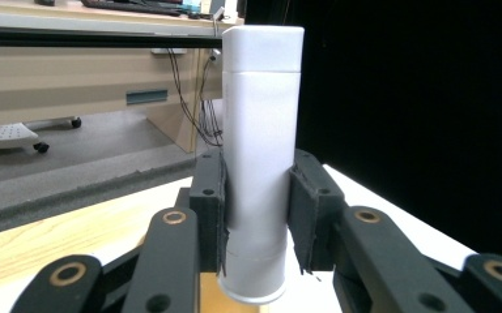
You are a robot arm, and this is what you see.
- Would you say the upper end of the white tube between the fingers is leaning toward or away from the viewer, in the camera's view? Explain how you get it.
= Ends: upper x=261, y=25; lower x=255, y=303
Axis, lower to upper (right, down, forward): (0.01, -0.97, -0.25)
Result: Toward the viewer
